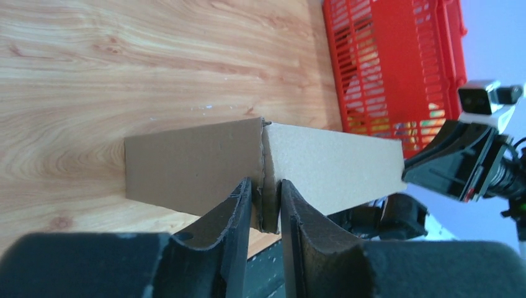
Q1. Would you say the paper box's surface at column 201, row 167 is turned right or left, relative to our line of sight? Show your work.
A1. Normal (right, down, forward): [-0.65, -0.01, -0.76]
Result: Left.

